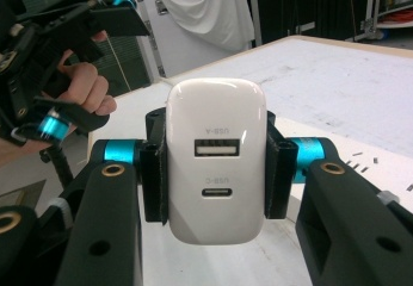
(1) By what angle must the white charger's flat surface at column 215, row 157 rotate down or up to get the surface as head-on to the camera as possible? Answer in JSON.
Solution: {"turn": "up", "degrees": 9}
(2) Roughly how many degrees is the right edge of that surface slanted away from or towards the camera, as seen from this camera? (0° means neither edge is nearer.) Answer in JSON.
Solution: {"direction": "away", "degrees": 3}
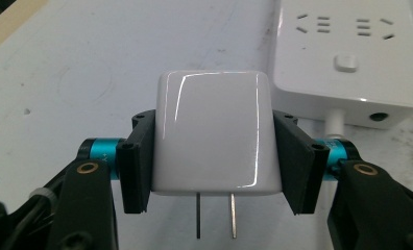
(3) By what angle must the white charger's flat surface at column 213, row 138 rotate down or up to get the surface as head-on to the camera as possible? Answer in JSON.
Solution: {"turn": "down", "degrees": 15}
